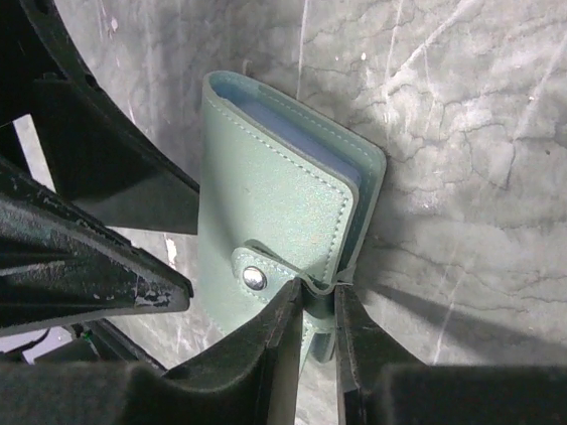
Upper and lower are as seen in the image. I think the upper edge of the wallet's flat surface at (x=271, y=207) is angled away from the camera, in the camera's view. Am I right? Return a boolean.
false
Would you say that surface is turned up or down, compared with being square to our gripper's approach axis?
up
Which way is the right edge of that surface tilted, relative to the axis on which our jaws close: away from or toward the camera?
toward
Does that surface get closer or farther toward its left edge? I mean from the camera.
farther
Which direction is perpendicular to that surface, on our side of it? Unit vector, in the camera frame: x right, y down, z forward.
x=-0.67, y=0.32, z=-0.67
